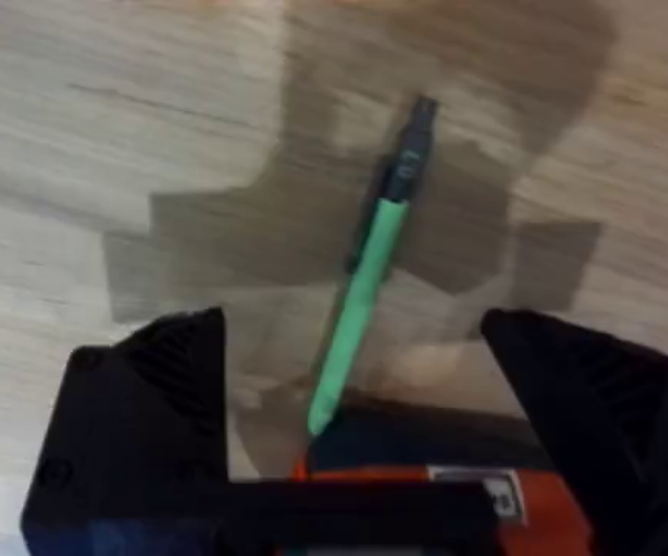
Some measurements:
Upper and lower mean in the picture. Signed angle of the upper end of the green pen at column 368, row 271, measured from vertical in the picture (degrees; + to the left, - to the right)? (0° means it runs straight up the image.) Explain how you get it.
Ends: upper column 427, row 98; lower column 312, row 434
Result: -19
